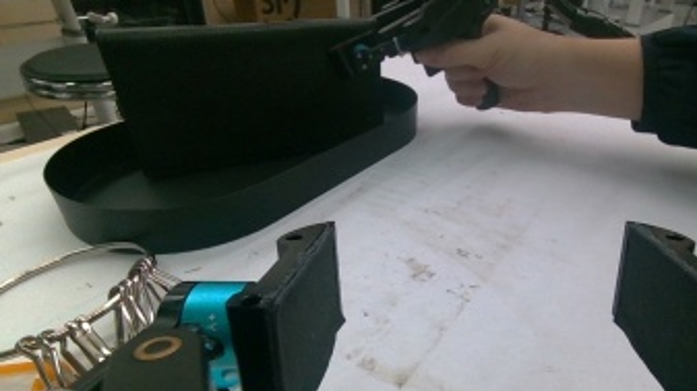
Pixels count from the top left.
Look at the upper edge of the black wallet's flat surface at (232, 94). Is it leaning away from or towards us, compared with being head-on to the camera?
Towards.
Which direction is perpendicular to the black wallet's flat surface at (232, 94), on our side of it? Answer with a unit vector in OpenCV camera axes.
[0.34, 0.35, -0.87]
